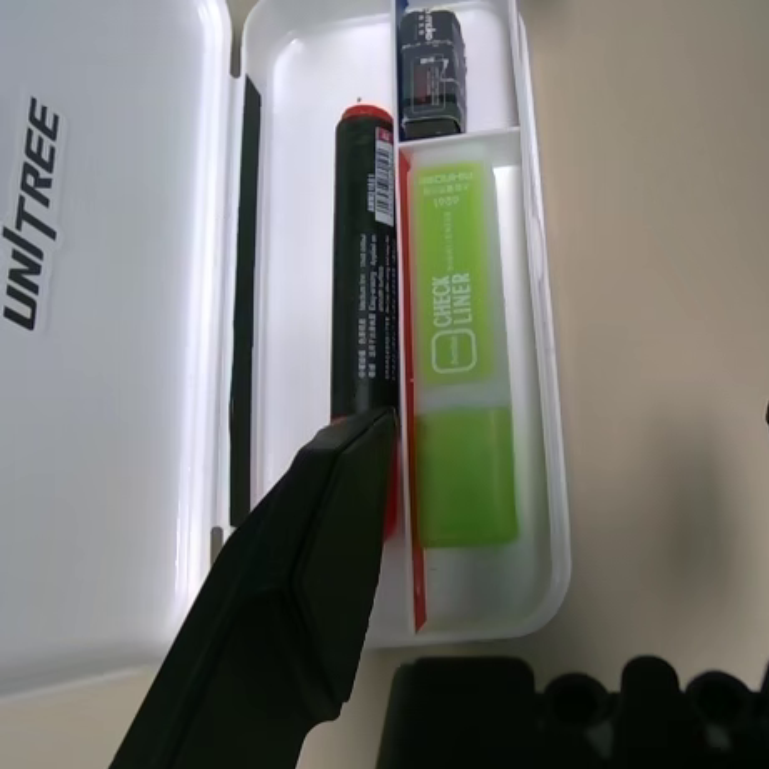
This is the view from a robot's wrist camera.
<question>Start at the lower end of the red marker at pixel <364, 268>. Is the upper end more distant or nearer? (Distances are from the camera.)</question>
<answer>more distant</answer>
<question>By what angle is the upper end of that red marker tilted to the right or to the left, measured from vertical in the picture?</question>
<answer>1 degree right</answer>
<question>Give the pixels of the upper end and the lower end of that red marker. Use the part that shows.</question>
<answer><366, 105> and <363, 419></answer>
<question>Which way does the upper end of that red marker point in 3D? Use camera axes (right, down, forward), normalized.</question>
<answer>(0.00, -0.96, 0.27)</answer>
